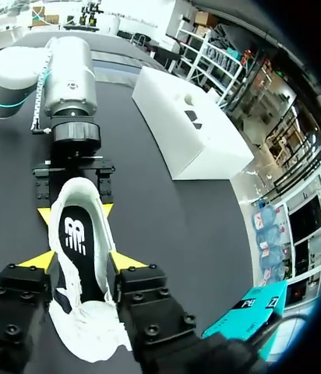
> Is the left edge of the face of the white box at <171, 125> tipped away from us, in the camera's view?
yes
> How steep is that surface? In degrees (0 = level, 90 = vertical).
89°
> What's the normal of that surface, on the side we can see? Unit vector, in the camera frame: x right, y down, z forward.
[-0.82, 0.05, -0.57]
